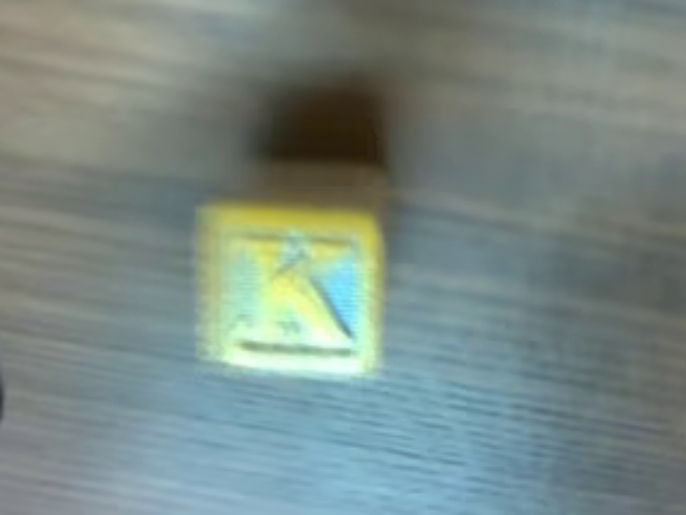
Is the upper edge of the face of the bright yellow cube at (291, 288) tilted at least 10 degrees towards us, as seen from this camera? yes
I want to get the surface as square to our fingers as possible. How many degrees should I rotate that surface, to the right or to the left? turn it 5 degrees right
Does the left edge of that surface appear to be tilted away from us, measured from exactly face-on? yes
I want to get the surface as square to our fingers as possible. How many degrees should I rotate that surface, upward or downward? turn it 16 degrees down
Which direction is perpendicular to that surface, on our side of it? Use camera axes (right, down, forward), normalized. [-0.09, 0.37, -0.92]
